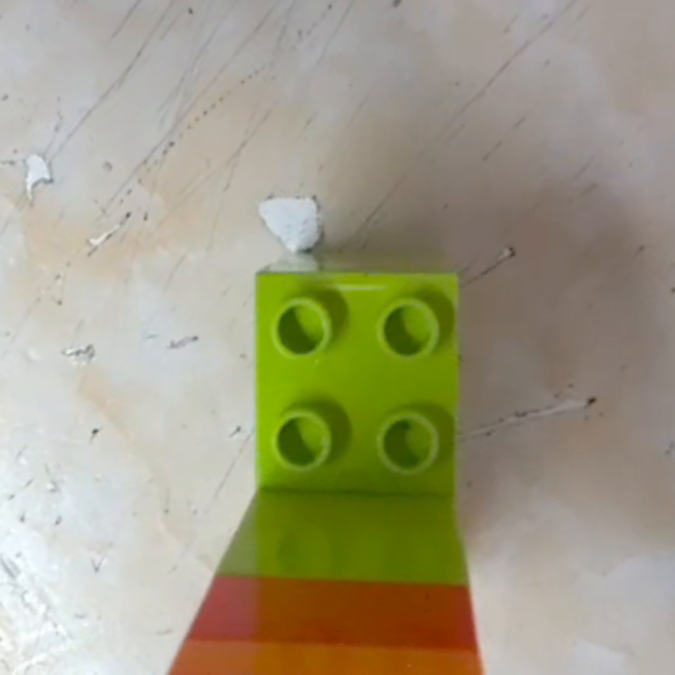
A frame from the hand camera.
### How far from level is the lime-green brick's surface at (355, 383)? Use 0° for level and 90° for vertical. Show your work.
Normal (right, down, forward): (-0.02, 0.09, -1.00)
Up: (-0.07, 0.12, -0.99)
Result: 4 degrees

